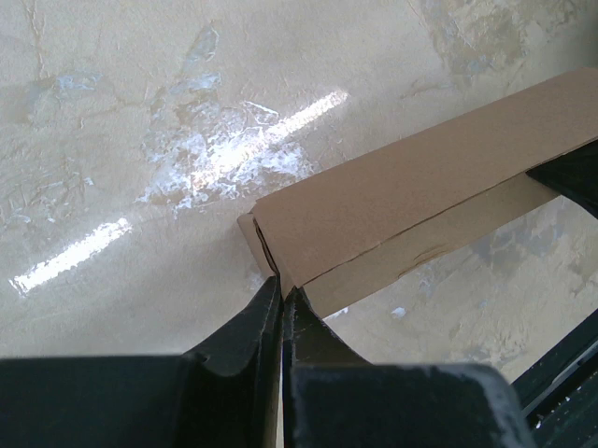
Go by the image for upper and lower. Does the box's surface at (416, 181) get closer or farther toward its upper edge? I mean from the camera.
Farther.
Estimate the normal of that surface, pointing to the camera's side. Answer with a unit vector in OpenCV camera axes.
x=-0.18, y=-0.63, z=-0.75
